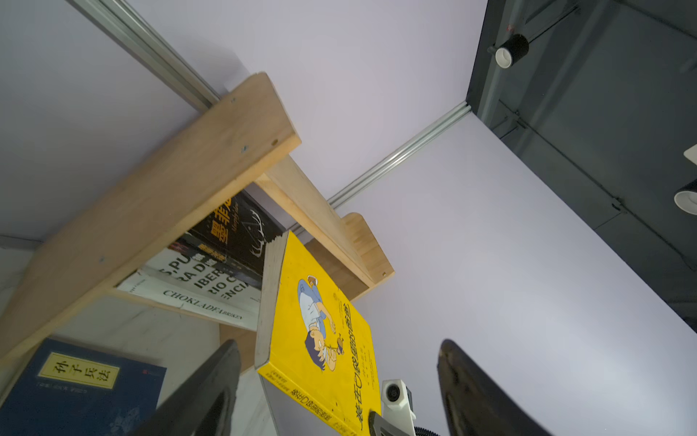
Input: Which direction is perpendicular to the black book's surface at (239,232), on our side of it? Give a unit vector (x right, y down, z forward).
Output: [0.87, -0.47, -0.18]
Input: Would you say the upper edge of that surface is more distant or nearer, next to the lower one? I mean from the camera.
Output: More distant
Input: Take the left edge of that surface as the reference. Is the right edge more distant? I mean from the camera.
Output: Yep
